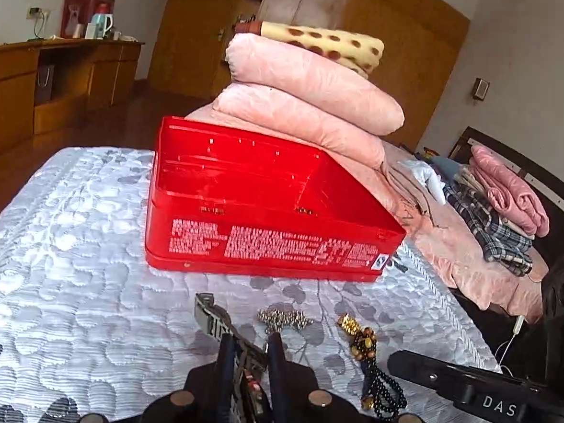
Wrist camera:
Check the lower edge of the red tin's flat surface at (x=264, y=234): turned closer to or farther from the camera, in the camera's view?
farther
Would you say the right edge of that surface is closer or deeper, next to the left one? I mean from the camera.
deeper
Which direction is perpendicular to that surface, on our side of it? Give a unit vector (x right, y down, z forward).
x=0.30, y=0.53, z=-0.79
